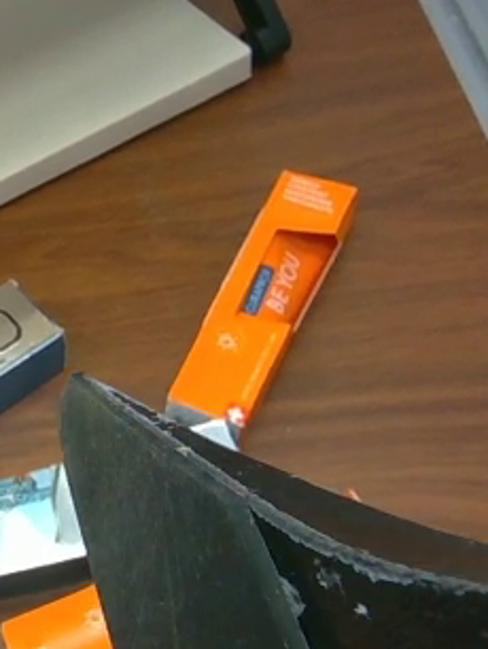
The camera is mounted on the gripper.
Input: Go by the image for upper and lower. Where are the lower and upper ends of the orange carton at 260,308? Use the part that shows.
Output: 196,430 and 327,178
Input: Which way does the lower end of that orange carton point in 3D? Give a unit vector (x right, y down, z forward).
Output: (-0.36, 0.75, -0.55)
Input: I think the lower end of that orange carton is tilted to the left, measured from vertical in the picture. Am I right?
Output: yes
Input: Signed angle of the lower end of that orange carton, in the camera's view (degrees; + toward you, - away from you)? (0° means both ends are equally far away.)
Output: 36
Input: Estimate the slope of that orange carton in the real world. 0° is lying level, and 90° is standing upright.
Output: 3 degrees
